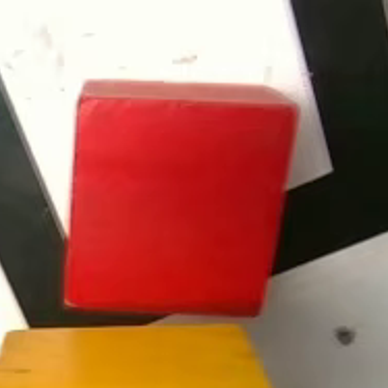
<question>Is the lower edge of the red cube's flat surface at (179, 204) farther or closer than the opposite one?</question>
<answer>Farther.</answer>
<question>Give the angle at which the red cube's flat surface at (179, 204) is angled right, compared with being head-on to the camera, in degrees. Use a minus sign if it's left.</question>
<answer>5</answer>
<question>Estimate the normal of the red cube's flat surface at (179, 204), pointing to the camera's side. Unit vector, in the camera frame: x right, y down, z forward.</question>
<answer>x=0.11, y=0.15, z=-0.98</answer>
